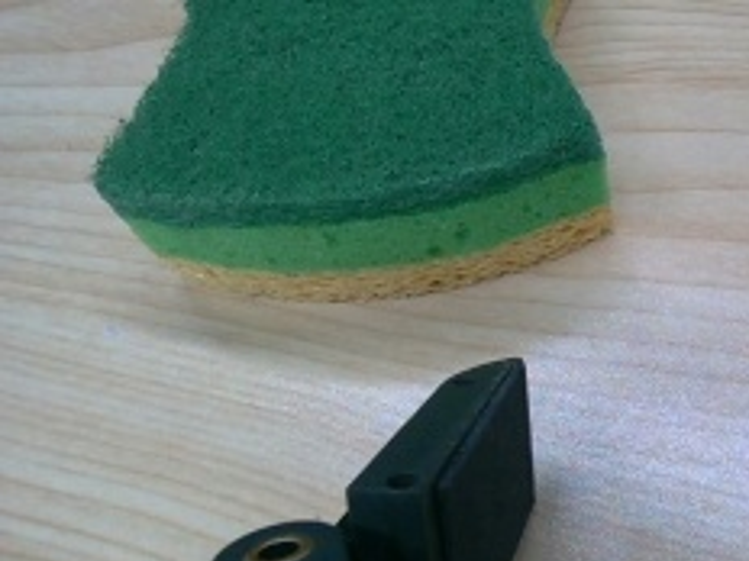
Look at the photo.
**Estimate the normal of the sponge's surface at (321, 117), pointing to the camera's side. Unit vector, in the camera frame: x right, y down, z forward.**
x=-0.34, y=-0.51, z=-0.79

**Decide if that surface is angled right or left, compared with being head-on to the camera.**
Left

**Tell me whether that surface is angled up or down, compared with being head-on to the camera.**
Up

